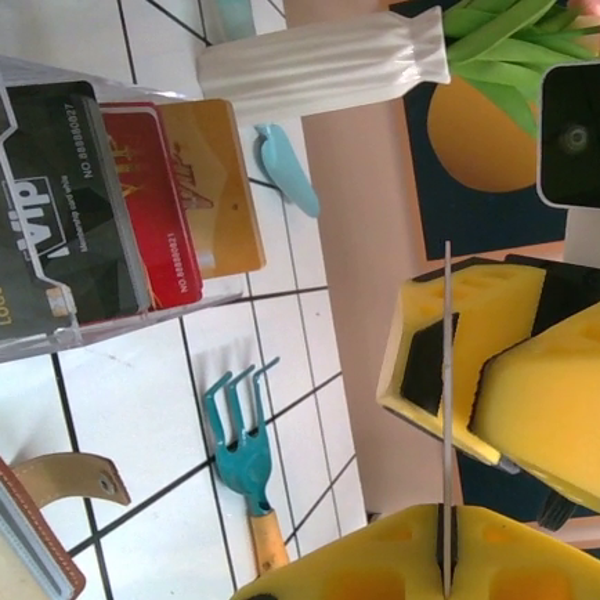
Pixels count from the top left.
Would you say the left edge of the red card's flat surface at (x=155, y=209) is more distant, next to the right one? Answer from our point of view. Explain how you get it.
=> Normal (right, down, forward): x=0.43, y=0.02, z=-0.90
Result: No
